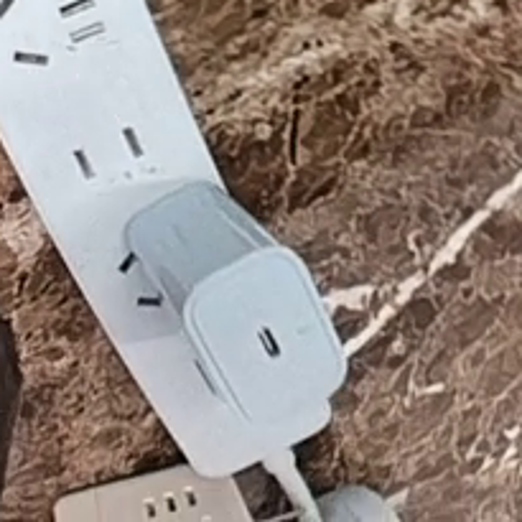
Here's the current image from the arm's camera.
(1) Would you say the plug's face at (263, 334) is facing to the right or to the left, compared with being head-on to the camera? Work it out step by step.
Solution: Normal (right, down, forward): x=0.41, y=0.39, z=-0.82
Result: right
